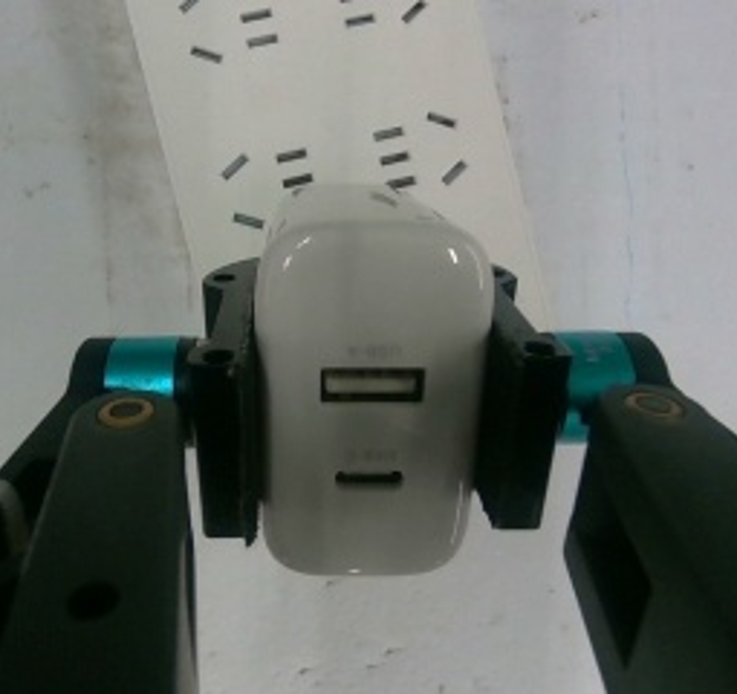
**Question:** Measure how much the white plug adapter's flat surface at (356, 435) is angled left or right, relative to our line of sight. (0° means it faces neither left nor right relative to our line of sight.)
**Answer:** 3° right

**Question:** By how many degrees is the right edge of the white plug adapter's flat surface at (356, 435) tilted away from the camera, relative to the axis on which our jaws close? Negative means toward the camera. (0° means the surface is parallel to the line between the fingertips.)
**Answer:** -2

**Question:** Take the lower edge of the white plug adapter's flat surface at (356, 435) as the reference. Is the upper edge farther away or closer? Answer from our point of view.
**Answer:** closer

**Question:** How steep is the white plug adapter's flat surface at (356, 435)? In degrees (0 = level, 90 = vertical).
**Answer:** 18°

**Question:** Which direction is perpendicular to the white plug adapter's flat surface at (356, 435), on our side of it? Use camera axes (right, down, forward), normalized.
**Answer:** (0.07, 0.29, -0.96)

